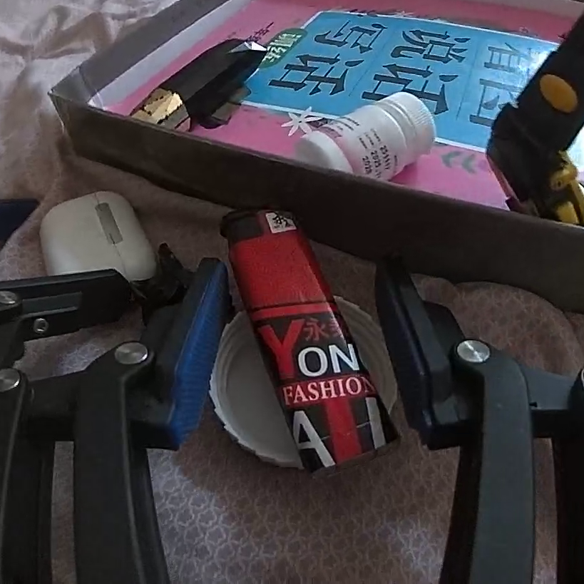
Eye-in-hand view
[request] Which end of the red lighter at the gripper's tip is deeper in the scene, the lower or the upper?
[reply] upper
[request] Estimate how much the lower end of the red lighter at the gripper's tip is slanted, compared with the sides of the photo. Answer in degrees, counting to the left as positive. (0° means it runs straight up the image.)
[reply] -22
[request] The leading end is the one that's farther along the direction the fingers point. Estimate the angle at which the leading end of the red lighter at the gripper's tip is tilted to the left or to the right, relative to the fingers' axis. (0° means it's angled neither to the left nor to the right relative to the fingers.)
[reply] left by 21°
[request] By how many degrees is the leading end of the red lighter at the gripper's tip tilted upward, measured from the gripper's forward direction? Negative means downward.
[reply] 25
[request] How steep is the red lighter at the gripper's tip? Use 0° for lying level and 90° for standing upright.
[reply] 1°
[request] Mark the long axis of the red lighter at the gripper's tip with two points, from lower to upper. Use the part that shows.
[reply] <358, 462> and <254, 205>
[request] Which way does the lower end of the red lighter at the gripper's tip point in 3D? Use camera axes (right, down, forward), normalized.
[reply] (0.31, 0.80, -0.52)
